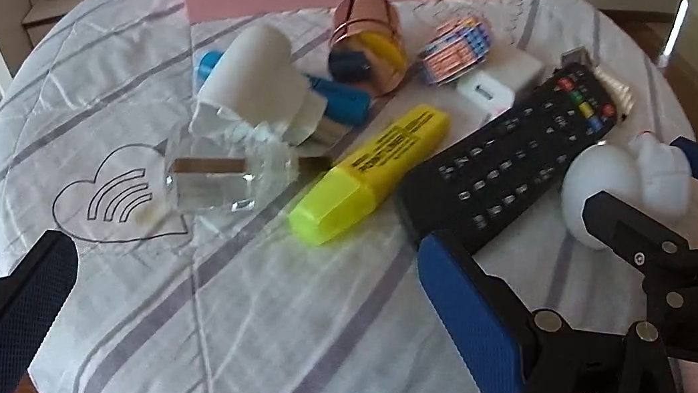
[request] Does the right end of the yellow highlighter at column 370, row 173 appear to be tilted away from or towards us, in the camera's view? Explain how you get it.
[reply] Ends: right column 441, row 108; left column 296, row 235
Axis, left to right (right, down, forward): (0.63, -0.54, 0.56)
Result: away
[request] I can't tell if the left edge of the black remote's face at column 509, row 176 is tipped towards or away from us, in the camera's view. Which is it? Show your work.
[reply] Normal (right, down, forward): (0.09, -0.35, -0.93)
Result: towards
